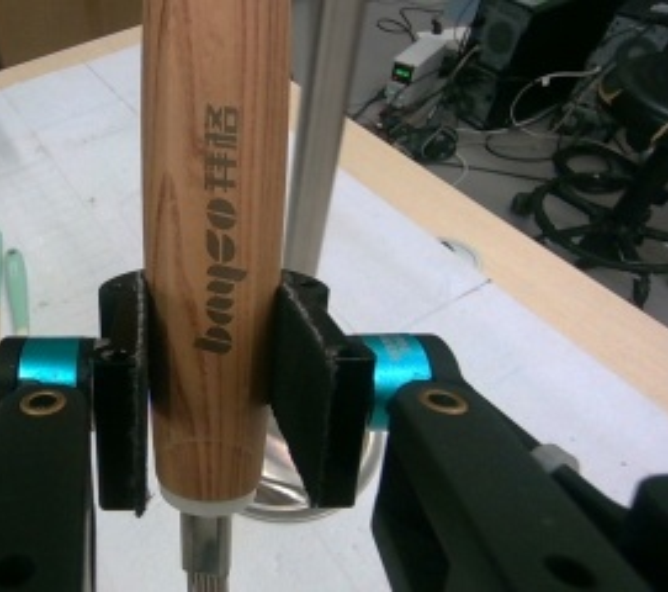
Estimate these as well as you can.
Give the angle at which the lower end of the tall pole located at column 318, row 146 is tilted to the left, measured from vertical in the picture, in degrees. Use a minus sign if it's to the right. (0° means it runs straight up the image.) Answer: 8
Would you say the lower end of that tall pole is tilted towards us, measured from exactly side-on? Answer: no
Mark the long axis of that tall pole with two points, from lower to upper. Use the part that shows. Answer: column 300, row 273 and column 338, row 1
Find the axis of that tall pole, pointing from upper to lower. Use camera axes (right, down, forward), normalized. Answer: [-0.14, 0.65, 0.75]
